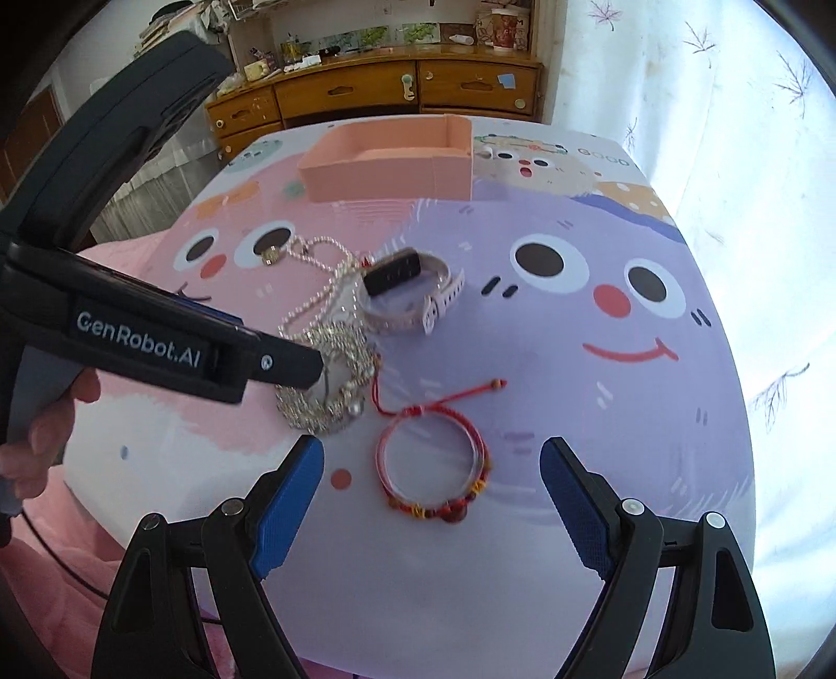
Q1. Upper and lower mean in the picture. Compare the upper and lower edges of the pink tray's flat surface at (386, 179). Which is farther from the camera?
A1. lower

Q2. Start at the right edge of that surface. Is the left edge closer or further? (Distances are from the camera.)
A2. further

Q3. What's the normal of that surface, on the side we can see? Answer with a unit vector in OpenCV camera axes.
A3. [-0.14, 0.85, -0.51]

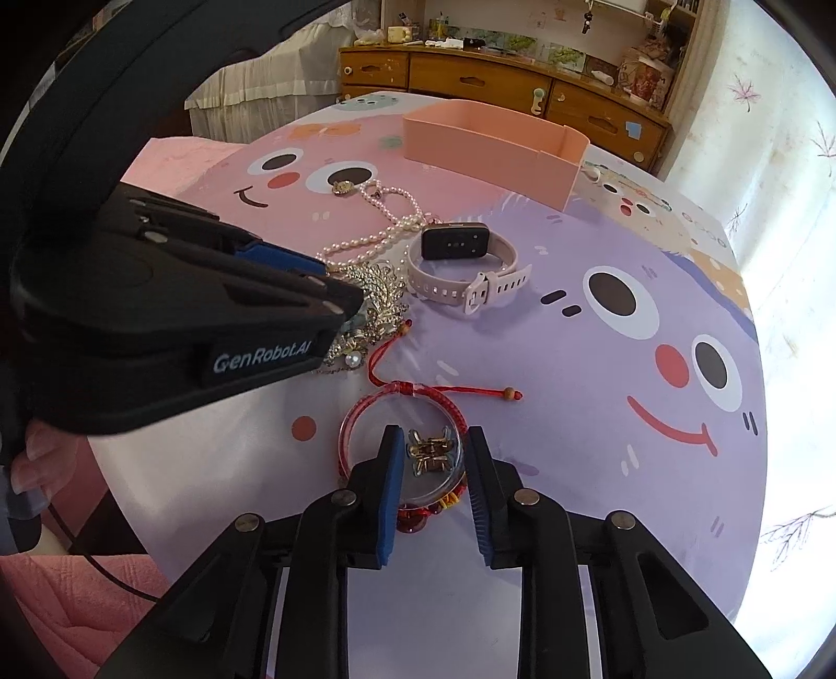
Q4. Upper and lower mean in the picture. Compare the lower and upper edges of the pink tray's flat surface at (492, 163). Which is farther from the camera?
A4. lower

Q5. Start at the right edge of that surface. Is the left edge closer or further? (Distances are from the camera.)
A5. further

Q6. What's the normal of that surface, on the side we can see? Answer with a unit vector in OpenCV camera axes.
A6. [-0.51, 0.72, -0.47]

